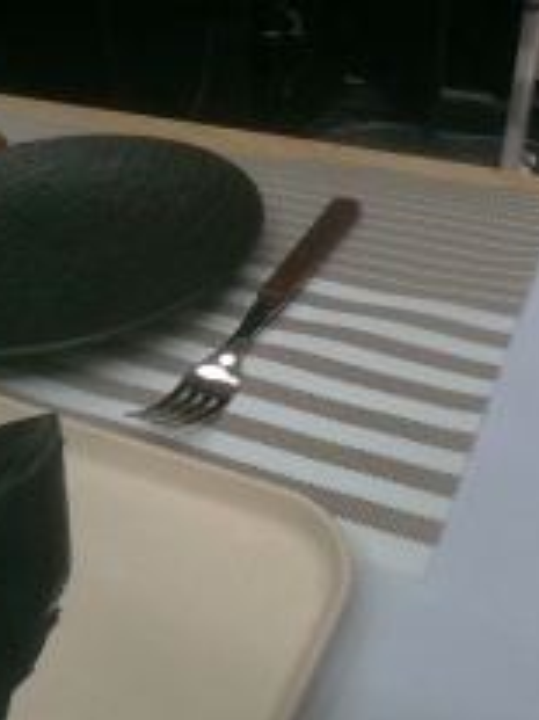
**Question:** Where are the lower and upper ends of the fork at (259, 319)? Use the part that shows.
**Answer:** (167, 438) and (352, 197)

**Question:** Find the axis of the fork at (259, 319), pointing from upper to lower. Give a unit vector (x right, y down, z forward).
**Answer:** x=-0.44, y=0.62, z=-0.65

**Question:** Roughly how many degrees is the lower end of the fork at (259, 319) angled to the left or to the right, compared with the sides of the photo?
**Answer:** Left by 37°

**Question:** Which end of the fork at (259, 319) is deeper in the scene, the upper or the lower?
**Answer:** Upper

